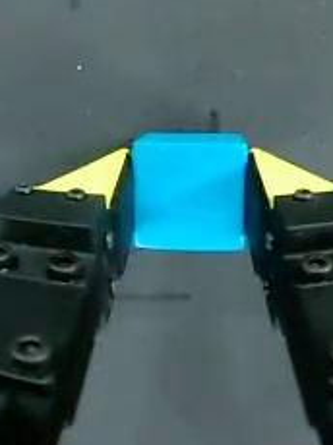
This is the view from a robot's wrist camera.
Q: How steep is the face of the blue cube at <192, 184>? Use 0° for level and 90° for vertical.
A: 12 degrees
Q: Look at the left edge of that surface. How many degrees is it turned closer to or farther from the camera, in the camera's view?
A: 5 degrees farther from the camera
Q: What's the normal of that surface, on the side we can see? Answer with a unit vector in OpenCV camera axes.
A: (-0.15, 0.06, -0.99)
